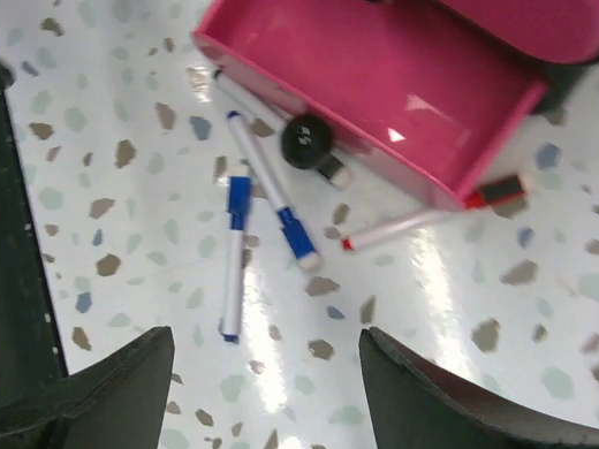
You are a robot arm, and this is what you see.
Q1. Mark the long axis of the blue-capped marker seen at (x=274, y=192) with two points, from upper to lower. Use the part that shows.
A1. (x=230, y=111) and (x=315, y=268)

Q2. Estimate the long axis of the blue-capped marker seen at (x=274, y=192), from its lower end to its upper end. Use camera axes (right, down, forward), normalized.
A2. x=-0.46, y=-0.85, z=0.27

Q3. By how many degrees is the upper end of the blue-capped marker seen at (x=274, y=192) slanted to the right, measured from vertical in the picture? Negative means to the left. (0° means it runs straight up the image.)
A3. -28

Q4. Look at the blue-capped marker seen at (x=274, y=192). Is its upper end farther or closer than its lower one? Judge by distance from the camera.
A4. Farther.

